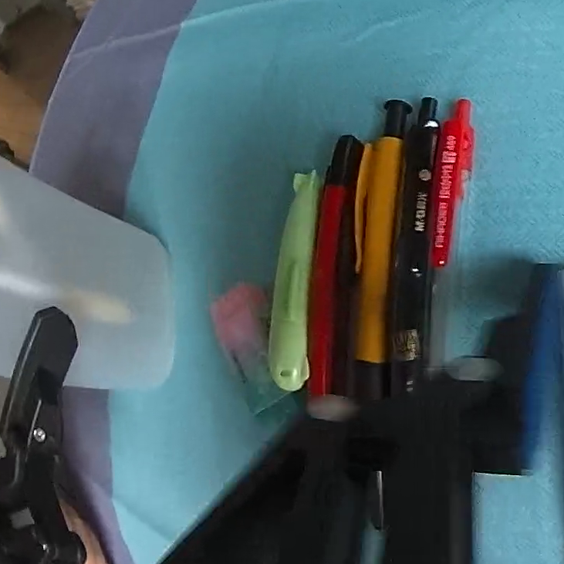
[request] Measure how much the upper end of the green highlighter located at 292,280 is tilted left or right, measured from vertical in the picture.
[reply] Right by 6 deg
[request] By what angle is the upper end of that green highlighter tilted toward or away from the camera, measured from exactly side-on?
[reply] Away from the camera by 11 deg
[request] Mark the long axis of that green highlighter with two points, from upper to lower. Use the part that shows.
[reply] 309,170 and 285,391
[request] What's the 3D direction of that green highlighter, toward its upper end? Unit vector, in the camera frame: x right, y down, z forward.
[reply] x=0.16, y=-0.97, z=0.18
